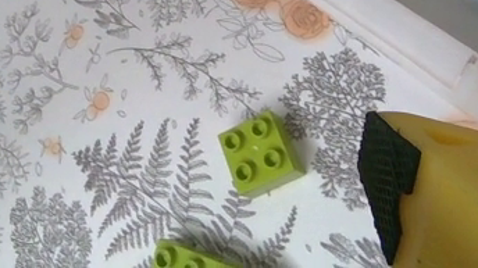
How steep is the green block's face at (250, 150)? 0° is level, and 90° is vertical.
2°.
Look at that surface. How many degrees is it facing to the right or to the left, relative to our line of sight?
20° to the left.
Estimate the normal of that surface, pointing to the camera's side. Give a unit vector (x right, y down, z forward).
x=-0.36, y=-0.15, z=-0.92
